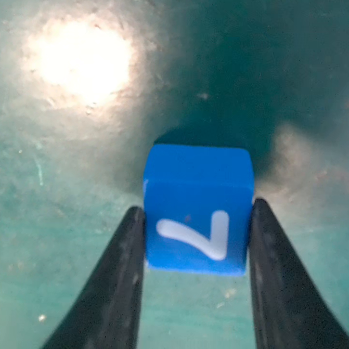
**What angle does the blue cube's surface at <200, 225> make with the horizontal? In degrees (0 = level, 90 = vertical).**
9 degrees

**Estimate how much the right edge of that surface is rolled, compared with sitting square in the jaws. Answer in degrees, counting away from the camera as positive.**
-1

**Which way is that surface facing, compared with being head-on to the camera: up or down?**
down

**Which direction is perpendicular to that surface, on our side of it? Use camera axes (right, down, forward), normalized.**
(-0.05, 0.51, -0.86)

